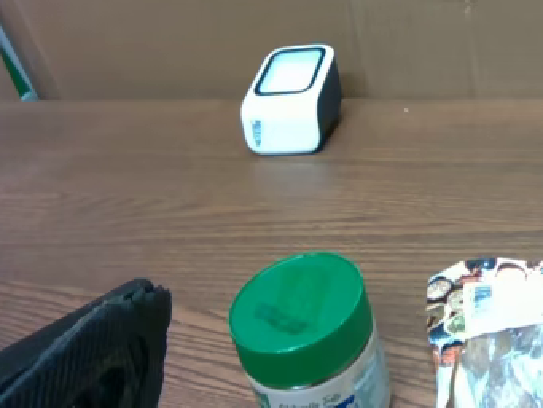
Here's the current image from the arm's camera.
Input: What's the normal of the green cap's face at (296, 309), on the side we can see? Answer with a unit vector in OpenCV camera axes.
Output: (-0.29, -0.81, -0.51)
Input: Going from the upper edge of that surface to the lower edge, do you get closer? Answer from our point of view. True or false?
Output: True.
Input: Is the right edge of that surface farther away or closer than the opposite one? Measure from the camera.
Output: Closer.
